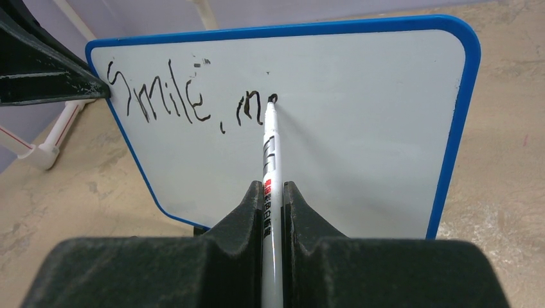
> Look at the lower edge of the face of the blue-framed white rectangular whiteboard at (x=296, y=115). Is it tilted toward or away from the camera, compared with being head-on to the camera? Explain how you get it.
Normal (right, down, forward): (-0.41, 0.54, -0.73)
Result: away from the camera
